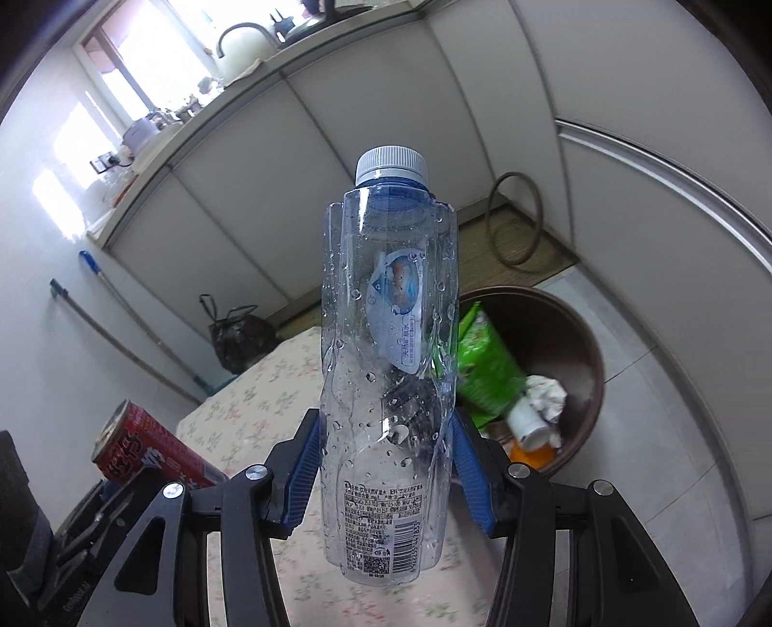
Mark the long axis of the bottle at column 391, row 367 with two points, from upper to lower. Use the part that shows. column 400, row 146 and column 381, row 586
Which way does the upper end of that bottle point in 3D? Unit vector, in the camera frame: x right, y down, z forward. (0.04, -0.99, 0.12)
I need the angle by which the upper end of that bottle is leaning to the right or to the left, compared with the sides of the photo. 2° to the right
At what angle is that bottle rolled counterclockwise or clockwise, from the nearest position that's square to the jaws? 2° clockwise
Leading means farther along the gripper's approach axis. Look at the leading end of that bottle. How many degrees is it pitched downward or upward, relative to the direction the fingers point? 73° upward
